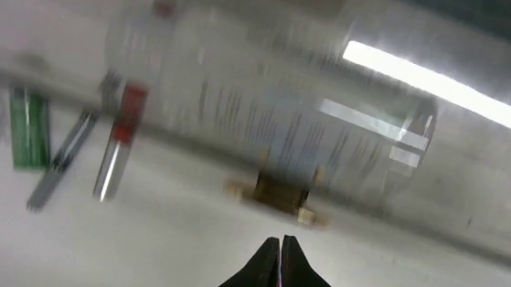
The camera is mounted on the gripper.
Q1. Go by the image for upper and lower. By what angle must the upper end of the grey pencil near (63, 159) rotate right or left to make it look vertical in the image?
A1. turn it 32° left

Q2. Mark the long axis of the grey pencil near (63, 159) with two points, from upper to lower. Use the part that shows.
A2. (93, 110) and (32, 210)

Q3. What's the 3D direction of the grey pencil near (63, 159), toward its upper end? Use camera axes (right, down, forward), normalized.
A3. [0.56, -0.83, -0.02]

